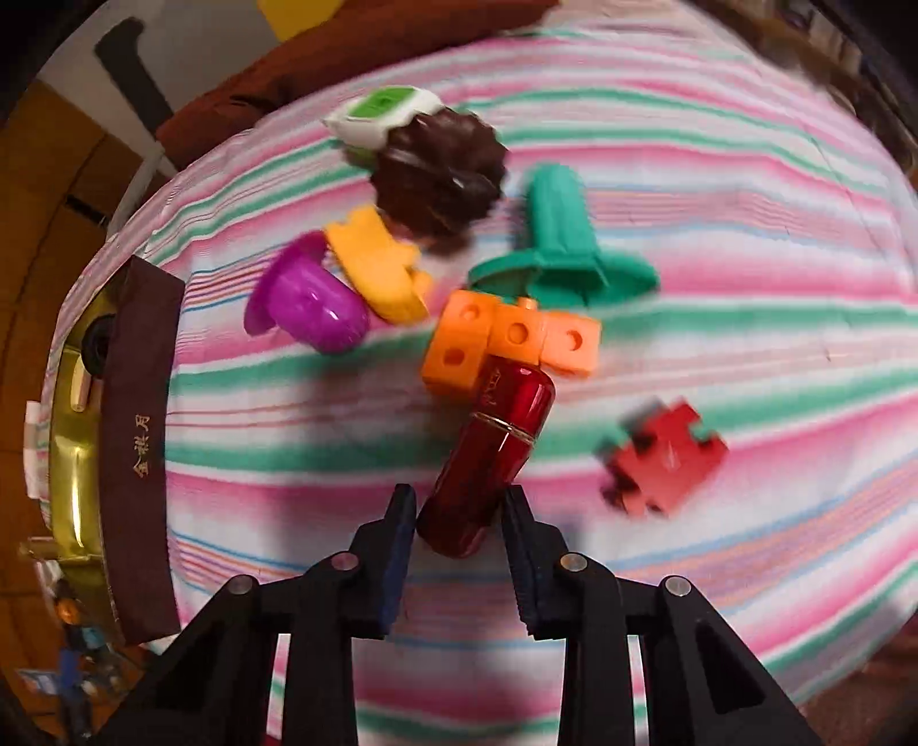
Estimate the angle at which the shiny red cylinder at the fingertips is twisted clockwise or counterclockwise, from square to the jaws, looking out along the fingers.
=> CW by 25 degrees
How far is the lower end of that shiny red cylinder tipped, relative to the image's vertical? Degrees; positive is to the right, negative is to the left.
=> -26
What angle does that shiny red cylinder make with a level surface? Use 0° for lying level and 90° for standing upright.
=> 7 degrees
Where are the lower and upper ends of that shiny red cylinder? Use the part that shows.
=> (438, 553) and (529, 364)
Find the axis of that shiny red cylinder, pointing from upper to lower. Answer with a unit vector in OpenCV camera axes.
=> [-0.42, 0.91, -0.05]
